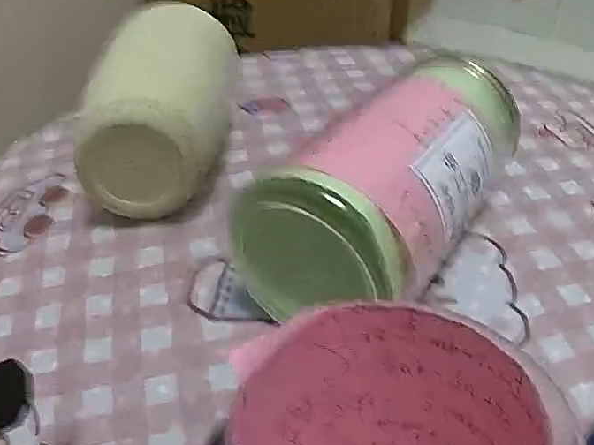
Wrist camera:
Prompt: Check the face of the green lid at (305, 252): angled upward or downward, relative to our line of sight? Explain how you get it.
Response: Normal (right, down, forward): [-0.55, 0.47, -0.69]
Result: Downward

